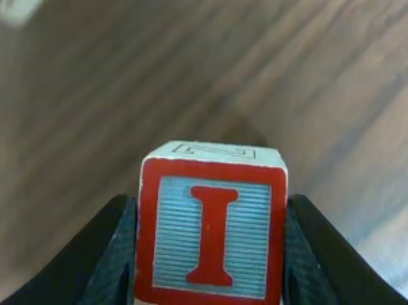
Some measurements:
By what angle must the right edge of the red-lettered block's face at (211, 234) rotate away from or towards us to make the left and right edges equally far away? Turn it away from us by 3°
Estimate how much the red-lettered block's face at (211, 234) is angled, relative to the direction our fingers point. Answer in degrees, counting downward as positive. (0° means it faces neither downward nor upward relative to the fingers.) -34
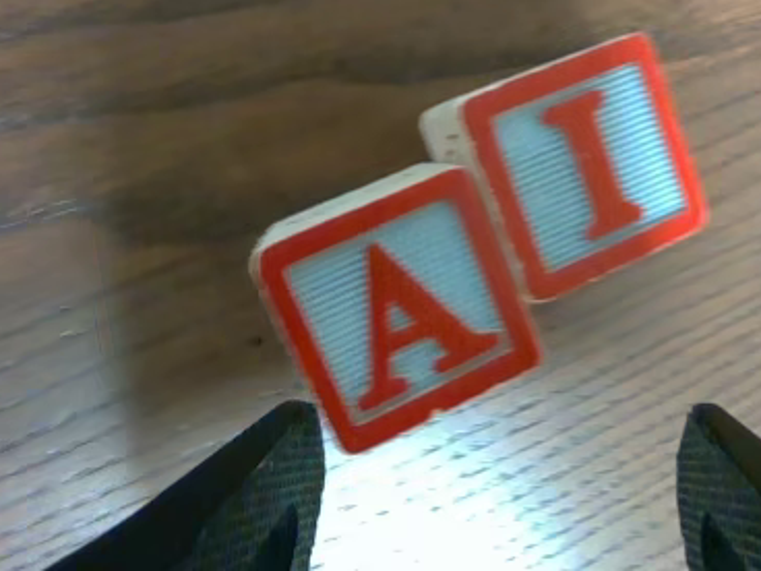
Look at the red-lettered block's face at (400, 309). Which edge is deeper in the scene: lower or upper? The lower edge
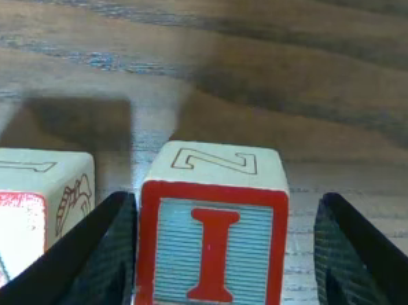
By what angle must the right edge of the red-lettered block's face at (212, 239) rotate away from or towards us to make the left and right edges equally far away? Turn it away from us by 2°
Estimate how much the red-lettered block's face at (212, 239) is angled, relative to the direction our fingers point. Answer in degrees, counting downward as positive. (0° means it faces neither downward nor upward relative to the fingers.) -27
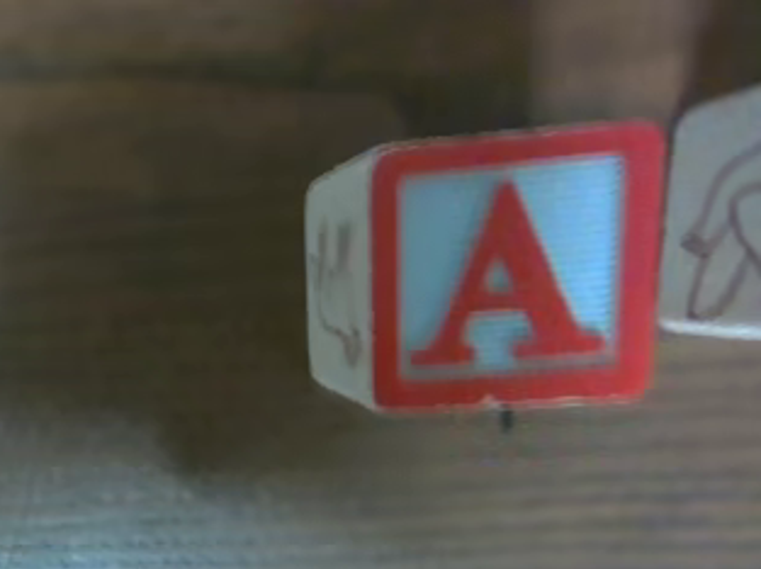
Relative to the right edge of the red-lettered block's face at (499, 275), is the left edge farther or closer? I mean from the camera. Closer
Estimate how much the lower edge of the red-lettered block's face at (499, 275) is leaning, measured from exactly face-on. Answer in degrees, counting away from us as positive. -1
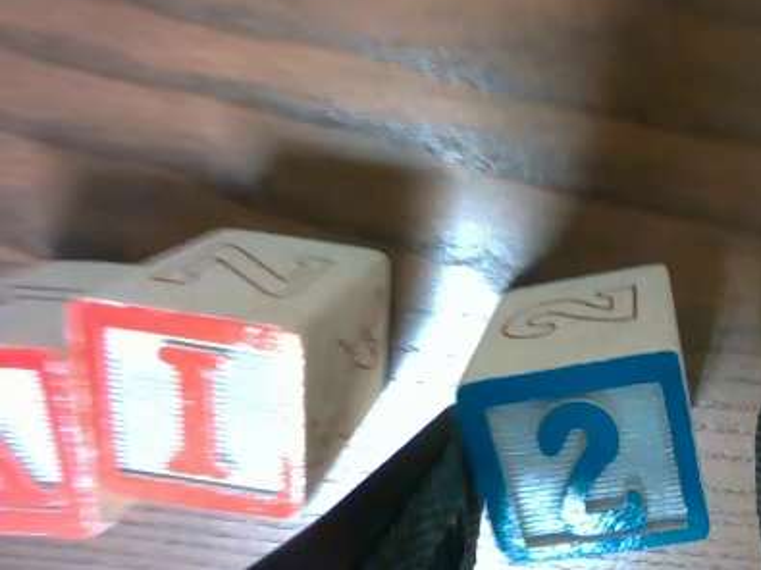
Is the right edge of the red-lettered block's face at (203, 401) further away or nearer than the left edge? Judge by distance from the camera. Nearer
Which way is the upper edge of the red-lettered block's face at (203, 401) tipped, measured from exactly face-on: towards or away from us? Towards us
